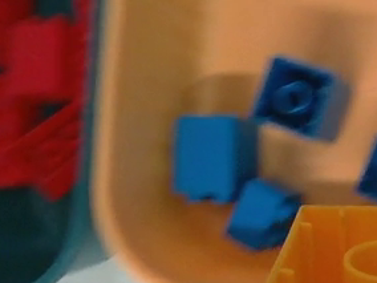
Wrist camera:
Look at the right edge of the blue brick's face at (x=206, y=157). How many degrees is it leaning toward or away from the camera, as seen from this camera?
30° toward
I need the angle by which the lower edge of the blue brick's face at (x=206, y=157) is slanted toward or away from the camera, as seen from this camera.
3° toward
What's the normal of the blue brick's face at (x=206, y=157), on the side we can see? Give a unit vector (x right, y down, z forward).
[-0.53, -0.07, -0.84]
